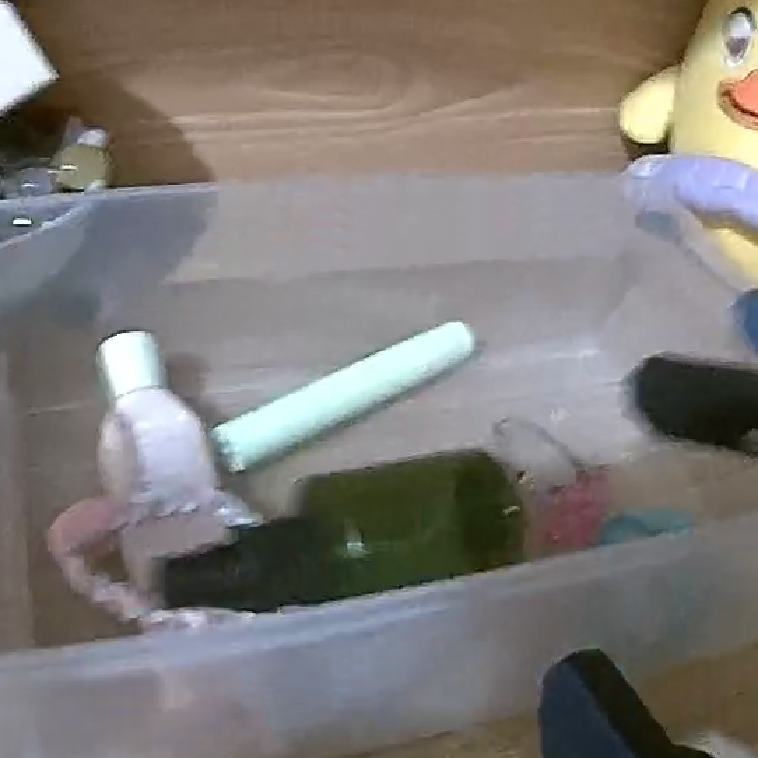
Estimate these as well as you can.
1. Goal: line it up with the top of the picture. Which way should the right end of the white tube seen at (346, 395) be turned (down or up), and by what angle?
turn it down by 26 degrees
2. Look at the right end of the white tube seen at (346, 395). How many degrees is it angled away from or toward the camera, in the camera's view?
away from the camera by 35 degrees
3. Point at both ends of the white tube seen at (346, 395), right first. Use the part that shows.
(473, 334) and (218, 456)
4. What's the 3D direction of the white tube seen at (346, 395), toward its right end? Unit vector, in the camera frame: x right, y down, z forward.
(0.72, -0.35, 0.60)
